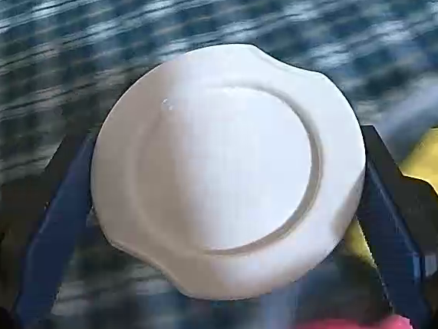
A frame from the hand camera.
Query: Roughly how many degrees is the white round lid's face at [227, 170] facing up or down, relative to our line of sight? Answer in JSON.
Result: {"direction": "up", "degrees": 20}
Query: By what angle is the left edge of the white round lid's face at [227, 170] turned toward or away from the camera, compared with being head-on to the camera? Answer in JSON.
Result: {"direction": "away", "degrees": 7}
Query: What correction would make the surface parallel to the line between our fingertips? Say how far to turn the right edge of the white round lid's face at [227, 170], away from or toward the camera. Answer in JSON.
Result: {"turn": "away", "degrees": 7}
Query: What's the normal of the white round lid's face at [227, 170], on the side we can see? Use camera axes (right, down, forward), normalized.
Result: [-0.13, -0.36, -0.92]
